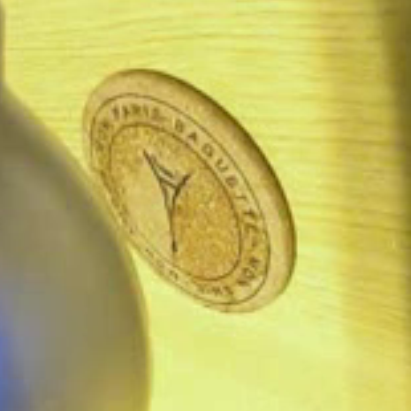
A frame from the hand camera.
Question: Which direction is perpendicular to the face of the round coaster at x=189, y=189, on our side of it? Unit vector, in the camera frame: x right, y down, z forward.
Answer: (-0.67, 0.45, -0.59)

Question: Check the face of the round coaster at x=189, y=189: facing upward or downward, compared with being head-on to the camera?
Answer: Down

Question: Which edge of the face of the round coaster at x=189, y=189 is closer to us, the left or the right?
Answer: Right

